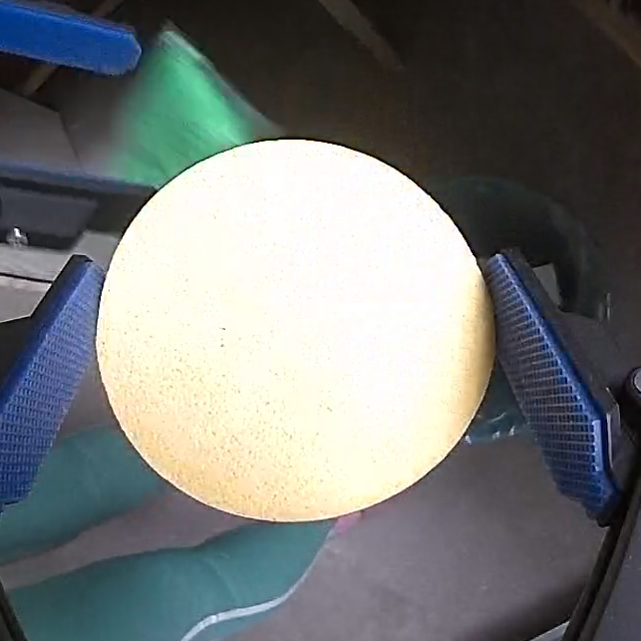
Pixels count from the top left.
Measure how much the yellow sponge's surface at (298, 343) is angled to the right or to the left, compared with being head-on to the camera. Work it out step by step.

Normal (right, down, forward): (0.05, -0.16, -0.99)
Result: right by 1 degree

